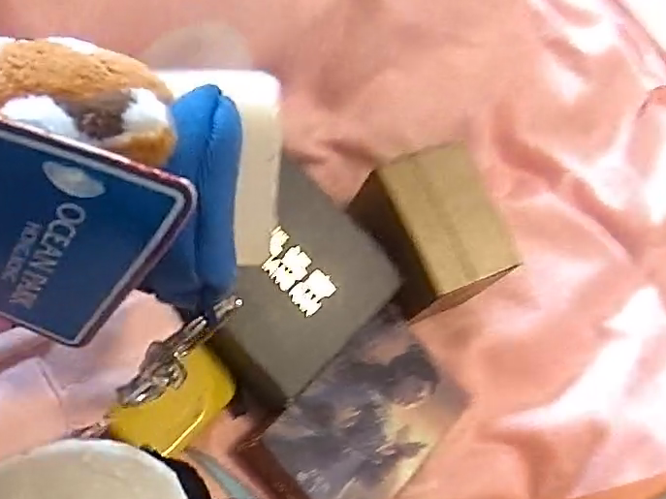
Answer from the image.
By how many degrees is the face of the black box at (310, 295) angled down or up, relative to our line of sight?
12 deg up.
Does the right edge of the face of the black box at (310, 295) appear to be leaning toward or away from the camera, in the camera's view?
Away.
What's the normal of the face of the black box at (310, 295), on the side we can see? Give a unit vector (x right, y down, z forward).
x=0.37, y=-0.25, z=-0.90
